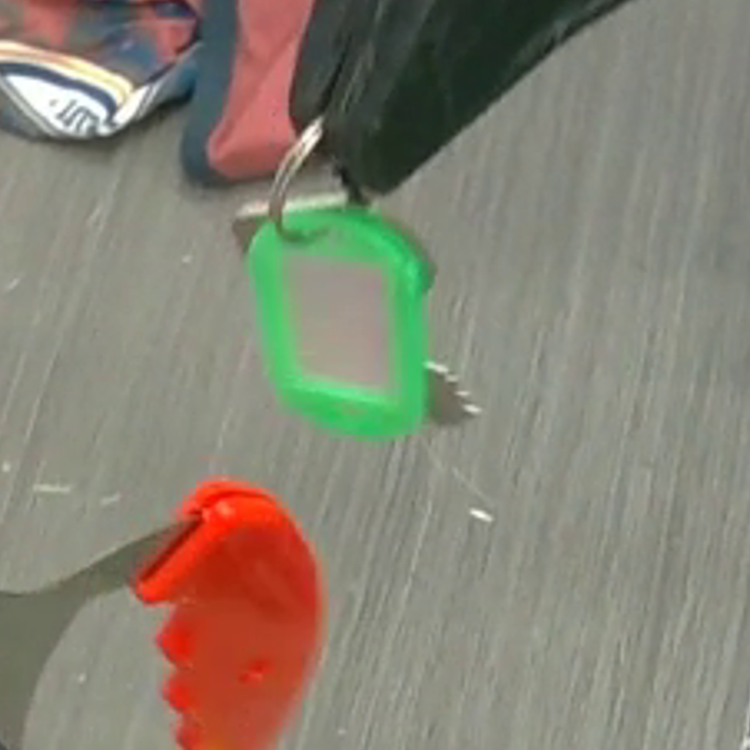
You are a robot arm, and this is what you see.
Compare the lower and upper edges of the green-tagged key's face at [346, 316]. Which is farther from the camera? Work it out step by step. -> Normal (right, down, forward): x=-0.43, y=0.65, z=-0.62
Result: Lower.
